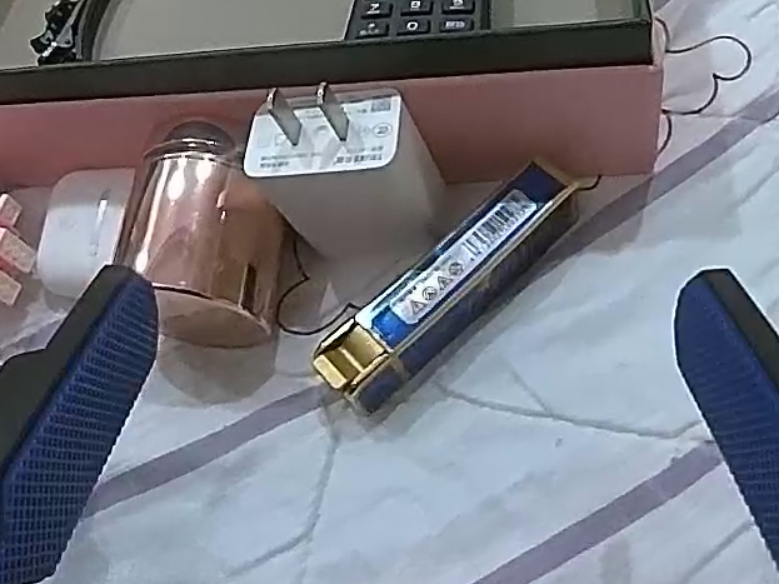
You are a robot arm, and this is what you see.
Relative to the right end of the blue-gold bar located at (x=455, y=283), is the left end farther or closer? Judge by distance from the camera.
closer
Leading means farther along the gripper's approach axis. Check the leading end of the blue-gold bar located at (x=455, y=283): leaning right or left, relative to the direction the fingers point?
right
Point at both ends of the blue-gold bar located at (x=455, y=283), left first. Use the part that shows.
(x=334, y=392) and (x=573, y=169)
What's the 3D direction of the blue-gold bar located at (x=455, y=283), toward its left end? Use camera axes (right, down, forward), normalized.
(-0.74, 0.67, -0.10)
